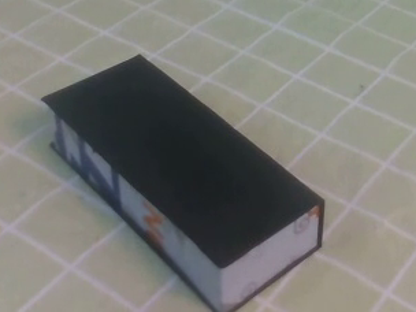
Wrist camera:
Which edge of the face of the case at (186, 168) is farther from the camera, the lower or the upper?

upper

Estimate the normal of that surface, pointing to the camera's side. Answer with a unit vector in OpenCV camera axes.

x=-0.08, y=-0.74, z=-0.67

